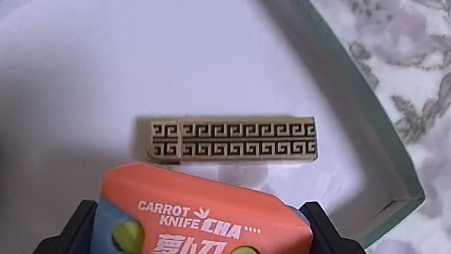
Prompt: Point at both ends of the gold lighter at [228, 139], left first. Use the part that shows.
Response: [138, 138] and [318, 139]

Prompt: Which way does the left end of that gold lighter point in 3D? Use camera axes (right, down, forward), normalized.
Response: [-1.00, 0.00, -0.01]

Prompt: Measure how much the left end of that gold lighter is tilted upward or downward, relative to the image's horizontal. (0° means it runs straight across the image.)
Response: 0°.

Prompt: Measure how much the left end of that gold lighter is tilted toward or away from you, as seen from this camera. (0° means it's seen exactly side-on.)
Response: 1° toward me.

